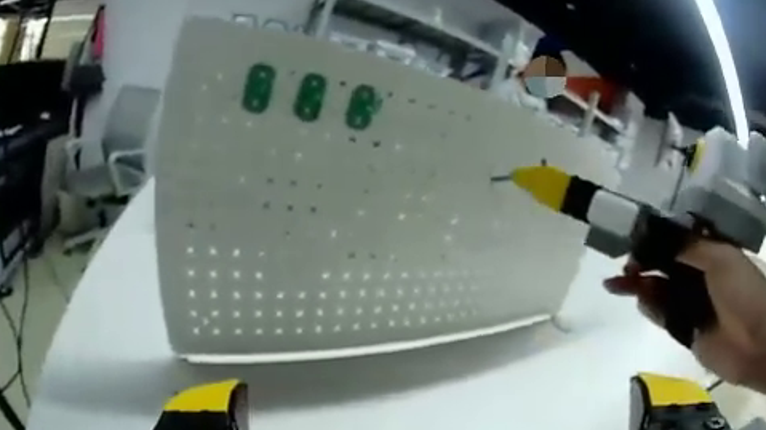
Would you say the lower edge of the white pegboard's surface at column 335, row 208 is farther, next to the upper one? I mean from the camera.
yes
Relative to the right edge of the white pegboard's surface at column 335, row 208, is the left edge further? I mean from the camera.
no
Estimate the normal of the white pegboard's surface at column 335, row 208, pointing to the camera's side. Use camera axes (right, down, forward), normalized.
(0.39, 0.36, -0.85)
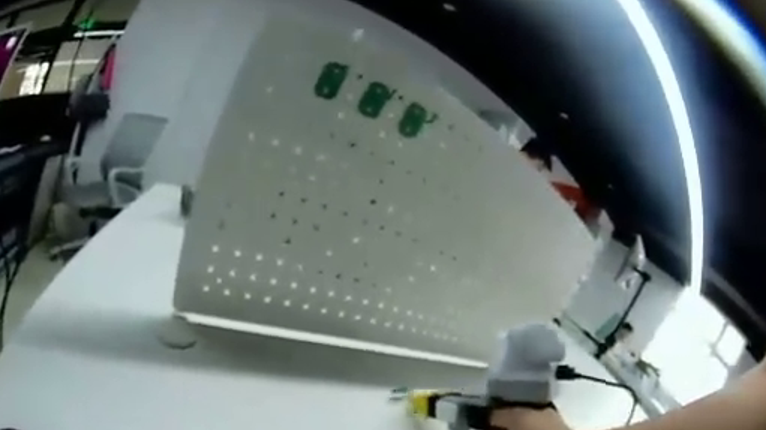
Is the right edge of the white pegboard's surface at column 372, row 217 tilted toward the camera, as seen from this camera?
no
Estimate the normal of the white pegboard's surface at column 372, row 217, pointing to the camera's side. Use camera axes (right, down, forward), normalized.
(0.40, 0.28, -0.87)
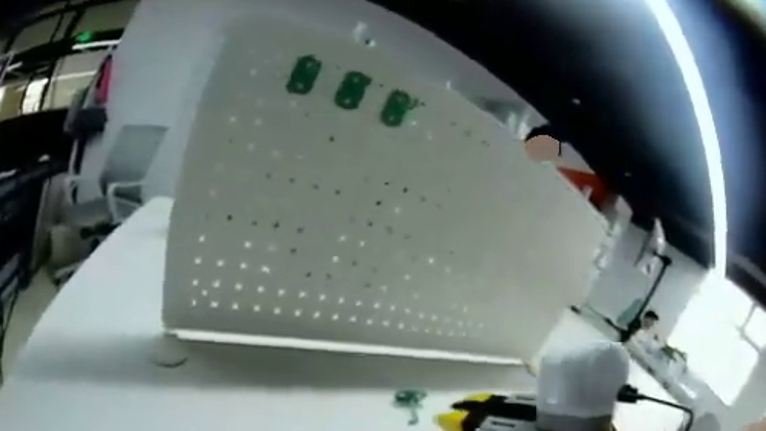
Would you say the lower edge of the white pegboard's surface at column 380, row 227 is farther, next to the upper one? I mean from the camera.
yes
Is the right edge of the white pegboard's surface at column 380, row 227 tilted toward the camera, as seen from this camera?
no
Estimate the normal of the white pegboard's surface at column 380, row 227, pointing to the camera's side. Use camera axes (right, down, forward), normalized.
(0.39, 0.27, -0.88)
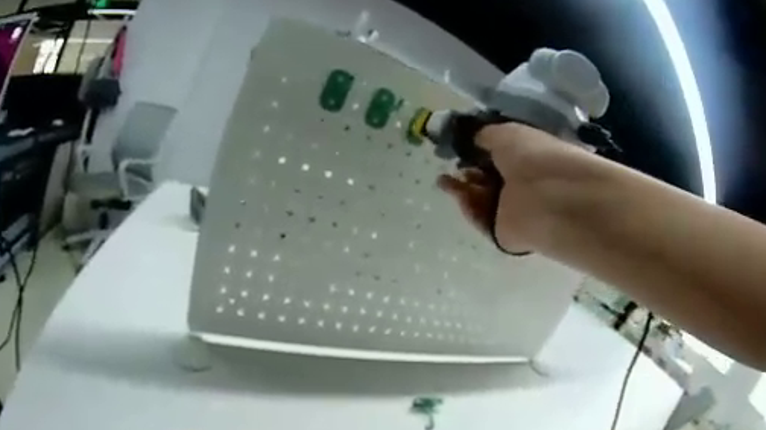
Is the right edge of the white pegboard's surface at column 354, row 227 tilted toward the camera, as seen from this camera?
no
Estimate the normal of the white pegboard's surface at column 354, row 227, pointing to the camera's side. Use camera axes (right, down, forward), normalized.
(0.38, 0.31, -0.87)
